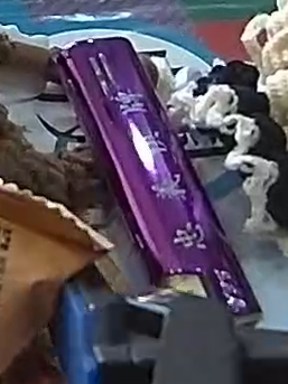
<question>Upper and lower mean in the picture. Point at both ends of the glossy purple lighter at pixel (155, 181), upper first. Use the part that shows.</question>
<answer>(84, 35) and (223, 327)</answer>
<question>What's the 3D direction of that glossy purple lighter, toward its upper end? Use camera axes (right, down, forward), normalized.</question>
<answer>[-0.38, -0.82, 0.43]</answer>
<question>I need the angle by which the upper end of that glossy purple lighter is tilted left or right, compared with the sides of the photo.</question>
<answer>left by 25 degrees</answer>
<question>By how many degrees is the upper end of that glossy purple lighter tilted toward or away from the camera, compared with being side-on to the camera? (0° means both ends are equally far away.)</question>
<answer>away by 27 degrees</answer>
